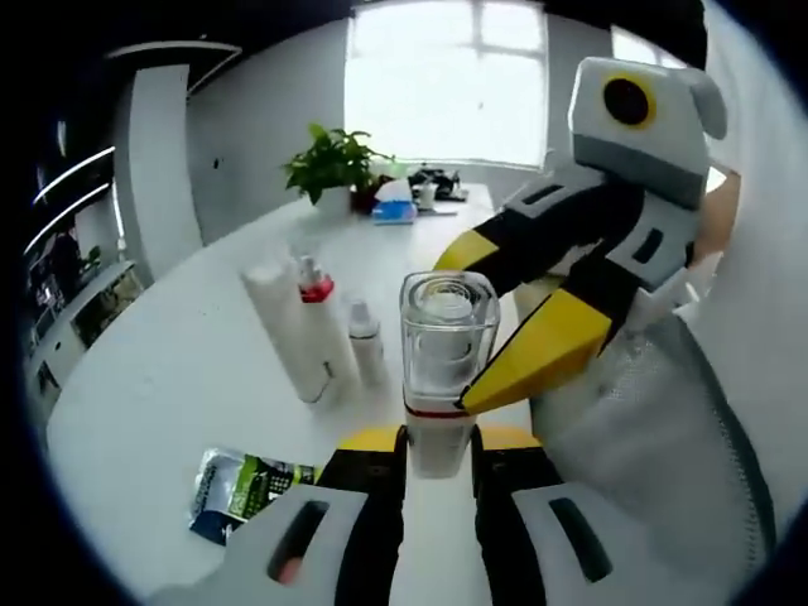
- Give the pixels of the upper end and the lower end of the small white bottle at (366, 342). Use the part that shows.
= (358, 299) and (376, 385)
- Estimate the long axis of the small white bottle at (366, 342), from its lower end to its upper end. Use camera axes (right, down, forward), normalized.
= (-0.08, -0.87, -0.49)
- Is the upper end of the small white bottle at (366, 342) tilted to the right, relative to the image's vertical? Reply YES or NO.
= NO
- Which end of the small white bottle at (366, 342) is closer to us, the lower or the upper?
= Upper
